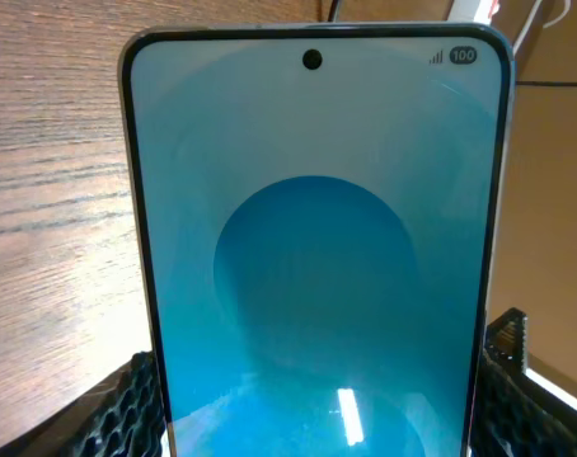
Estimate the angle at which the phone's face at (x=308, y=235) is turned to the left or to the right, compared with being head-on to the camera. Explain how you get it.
Normal (right, down, forward): [-0.10, 0.25, -0.96]
Result: To the left by 3°.
